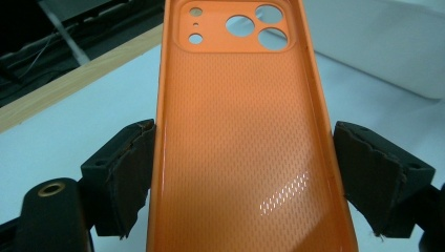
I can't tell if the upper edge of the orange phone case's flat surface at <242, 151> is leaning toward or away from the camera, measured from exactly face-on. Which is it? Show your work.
Normal (right, down, forward): [0.03, -0.35, -0.94]
Result: Away from the camera.

